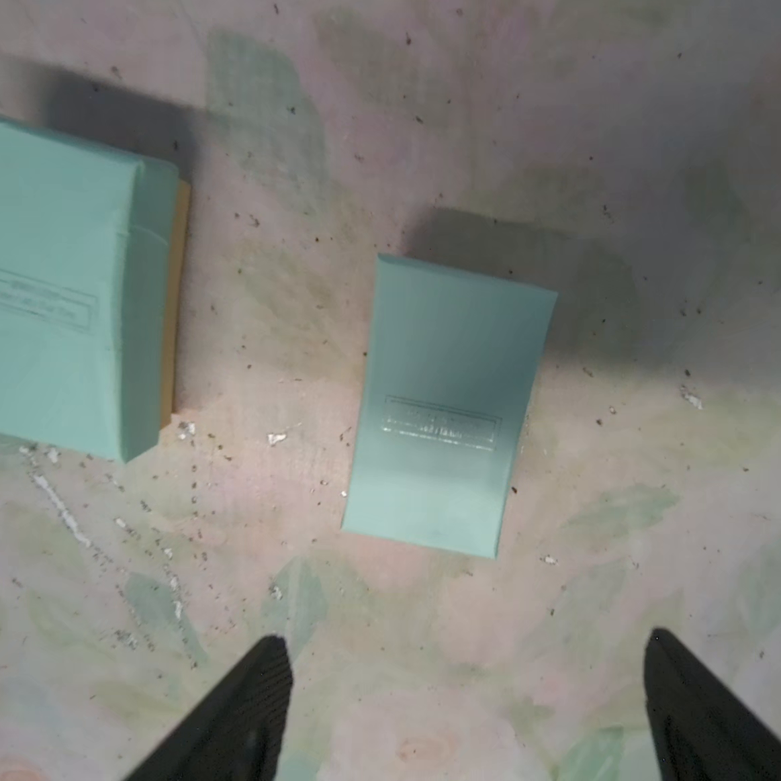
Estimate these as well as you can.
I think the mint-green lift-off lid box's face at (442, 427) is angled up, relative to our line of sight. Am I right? nope
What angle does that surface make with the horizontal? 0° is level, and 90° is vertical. 2°
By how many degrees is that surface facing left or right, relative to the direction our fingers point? right by 2°
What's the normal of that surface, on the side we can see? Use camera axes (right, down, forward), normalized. (-0.11, 0.25, -0.96)
